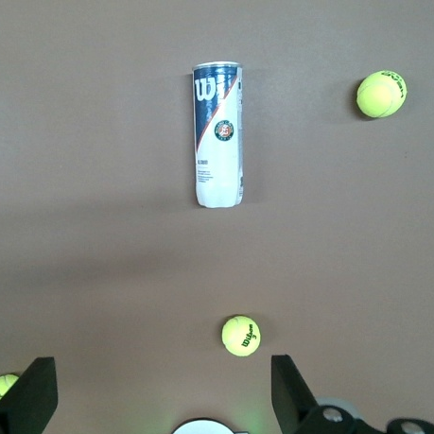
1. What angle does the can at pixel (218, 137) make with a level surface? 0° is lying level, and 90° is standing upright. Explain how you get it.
Ends: lower (217, 207); upper (218, 61)
Axis, upper to lower (right, down, forward): (-0.01, 0.98, 0.22)
Up: (0.04, 0.21, -0.98)
Result: 0°.
